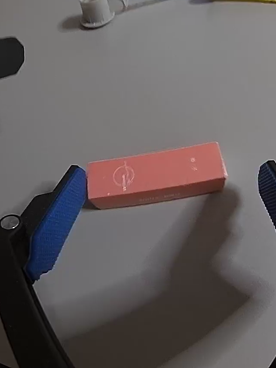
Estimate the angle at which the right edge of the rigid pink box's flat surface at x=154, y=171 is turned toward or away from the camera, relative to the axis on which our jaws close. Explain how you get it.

Normal (right, down, forward): [-0.19, -0.29, -0.94]
Line between the fingertips: [0.99, 0.02, -0.13]
Result: 4 deg toward the camera.

